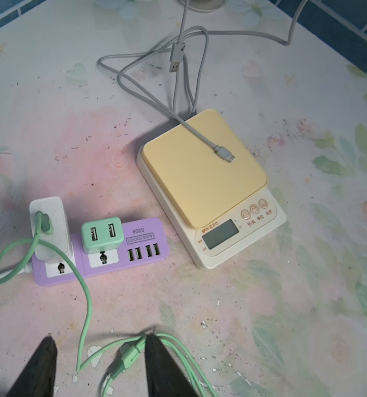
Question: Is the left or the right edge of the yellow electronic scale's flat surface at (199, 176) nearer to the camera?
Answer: left

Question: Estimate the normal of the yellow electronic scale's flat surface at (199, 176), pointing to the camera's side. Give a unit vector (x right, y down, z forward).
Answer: [0.37, -0.30, -0.88]

